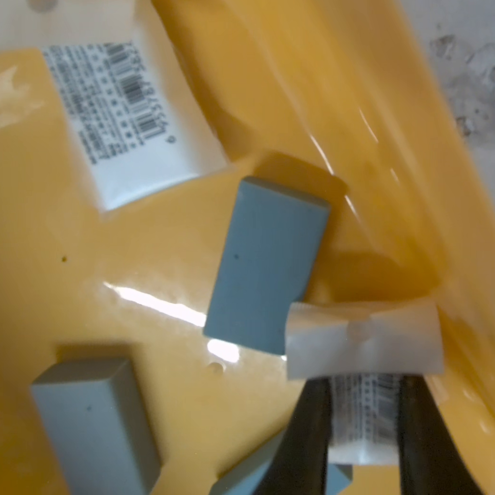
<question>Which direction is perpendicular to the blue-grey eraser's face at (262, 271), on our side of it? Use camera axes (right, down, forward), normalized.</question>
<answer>[-0.23, 0.33, -0.91]</answer>
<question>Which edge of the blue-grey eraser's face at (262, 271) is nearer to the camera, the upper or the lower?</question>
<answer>the upper edge</answer>
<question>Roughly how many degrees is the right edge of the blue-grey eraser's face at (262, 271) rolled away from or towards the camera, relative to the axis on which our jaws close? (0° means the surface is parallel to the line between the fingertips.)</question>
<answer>5 deg away from the camera</answer>
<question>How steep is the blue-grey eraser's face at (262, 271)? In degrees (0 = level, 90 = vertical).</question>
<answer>1 deg</answer>
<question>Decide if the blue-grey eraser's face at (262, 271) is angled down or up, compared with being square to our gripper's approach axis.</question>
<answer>up</answer>
